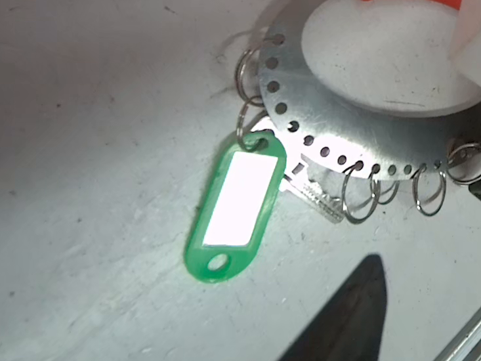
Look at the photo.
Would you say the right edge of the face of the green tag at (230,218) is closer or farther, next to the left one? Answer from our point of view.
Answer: Farther
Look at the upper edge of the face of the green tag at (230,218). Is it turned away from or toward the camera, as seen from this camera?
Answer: Toward the camera
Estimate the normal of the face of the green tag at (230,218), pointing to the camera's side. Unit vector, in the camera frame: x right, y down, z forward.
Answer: [0.20, 0.27, -0.94]
